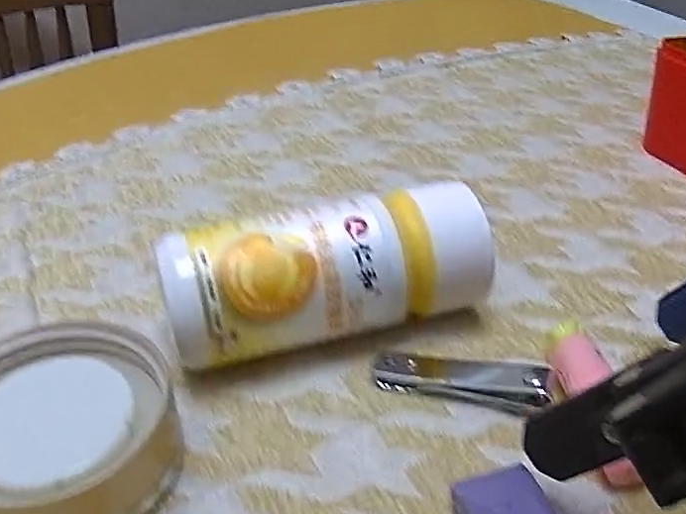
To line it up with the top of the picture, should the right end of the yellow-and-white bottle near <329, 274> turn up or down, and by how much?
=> turn it 14 degrees down
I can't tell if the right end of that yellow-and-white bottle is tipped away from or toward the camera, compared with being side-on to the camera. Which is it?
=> away
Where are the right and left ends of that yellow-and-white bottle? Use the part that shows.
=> <492, 236> and <168, 317>
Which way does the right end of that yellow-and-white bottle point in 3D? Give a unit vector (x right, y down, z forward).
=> x=0.94, y=-0.23, z=0.27
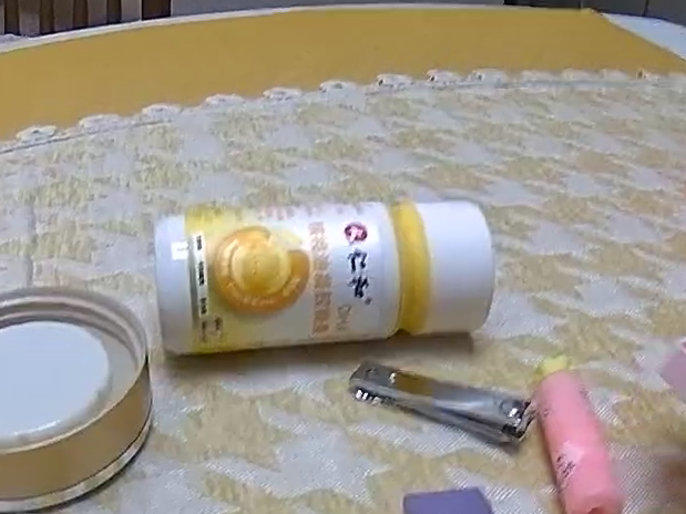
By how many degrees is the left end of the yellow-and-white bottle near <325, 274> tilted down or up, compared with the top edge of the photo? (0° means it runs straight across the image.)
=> 3 degrees down
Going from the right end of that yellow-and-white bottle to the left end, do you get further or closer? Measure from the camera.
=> closer
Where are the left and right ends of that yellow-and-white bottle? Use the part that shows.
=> <156, 287> and <494, 266>
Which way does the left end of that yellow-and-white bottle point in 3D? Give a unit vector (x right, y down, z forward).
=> x=-0.98, y=0.05, z=-0.21
